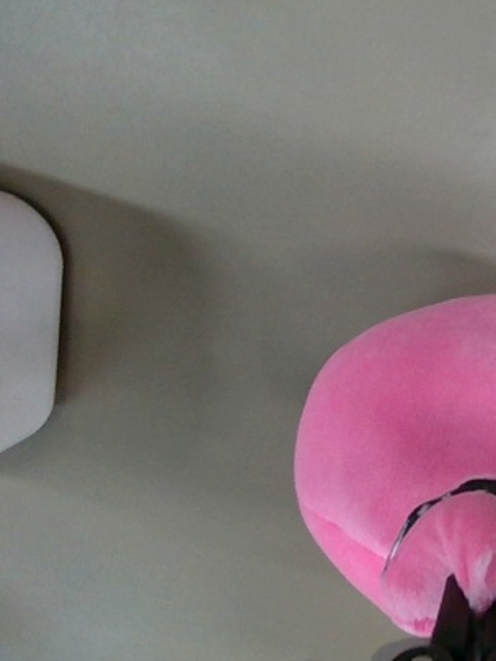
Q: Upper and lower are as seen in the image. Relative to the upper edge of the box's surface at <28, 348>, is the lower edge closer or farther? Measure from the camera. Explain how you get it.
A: Normal (right, down, forward): x=0.95, y=0.22, z=-0.21
Result: farther
